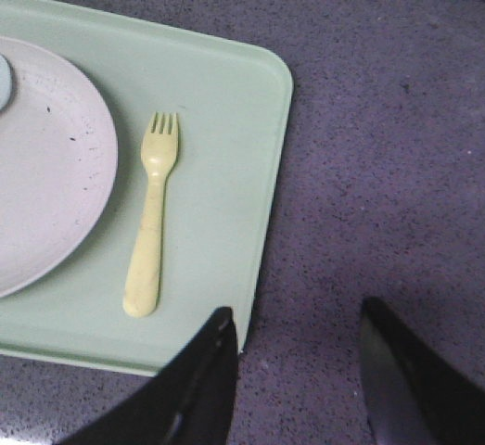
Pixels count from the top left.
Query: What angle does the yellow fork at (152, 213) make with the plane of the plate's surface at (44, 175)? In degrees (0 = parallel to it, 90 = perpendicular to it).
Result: 2°
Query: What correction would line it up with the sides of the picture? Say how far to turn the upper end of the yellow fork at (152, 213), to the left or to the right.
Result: Turn it 7° to the left
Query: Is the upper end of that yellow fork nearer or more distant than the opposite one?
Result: More distant
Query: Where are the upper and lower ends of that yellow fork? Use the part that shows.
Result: (164, 112) and (140, 316)
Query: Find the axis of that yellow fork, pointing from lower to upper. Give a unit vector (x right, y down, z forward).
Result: x=0.05, y=-0.96, z=0.29
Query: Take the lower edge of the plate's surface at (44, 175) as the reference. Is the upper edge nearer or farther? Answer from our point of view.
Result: Farther
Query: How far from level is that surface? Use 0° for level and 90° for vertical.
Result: 2°
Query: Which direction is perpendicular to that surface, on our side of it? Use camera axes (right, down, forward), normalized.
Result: x=0.02, y=-0.25, z=-0.97
